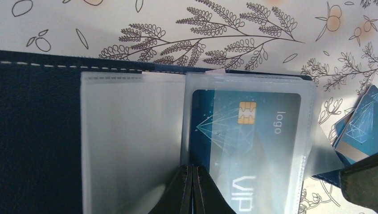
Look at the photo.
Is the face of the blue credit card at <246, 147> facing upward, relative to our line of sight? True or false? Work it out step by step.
Normal (right, down, forward): [0.11, 0.16, -0.98]
Result: false
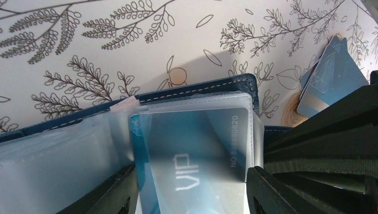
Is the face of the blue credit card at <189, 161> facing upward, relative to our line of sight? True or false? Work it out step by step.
Normal (right, down, forward): [0.09, 0.26, -0.96]
Result: false
